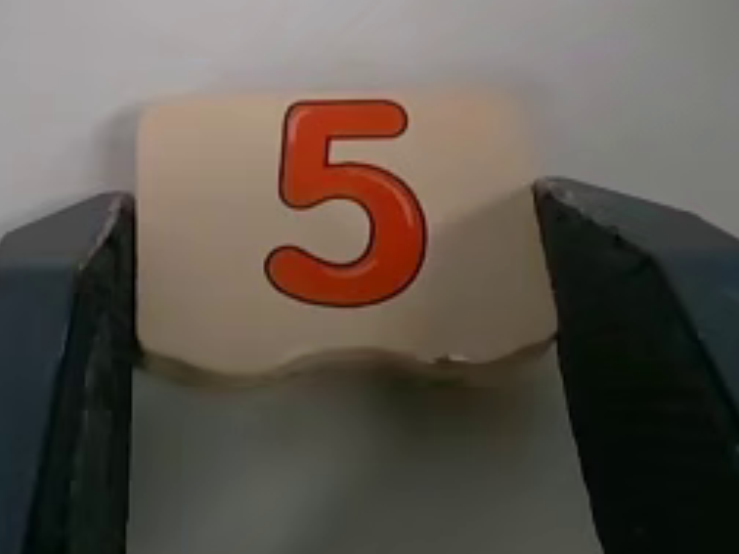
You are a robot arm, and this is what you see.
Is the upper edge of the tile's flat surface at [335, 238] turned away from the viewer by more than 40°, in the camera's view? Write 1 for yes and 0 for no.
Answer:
0
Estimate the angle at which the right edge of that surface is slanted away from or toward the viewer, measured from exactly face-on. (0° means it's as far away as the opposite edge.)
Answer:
Away by 8°.
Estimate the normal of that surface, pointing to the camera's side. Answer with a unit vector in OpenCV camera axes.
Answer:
x=0.14, y=-0.46, z=-0.87
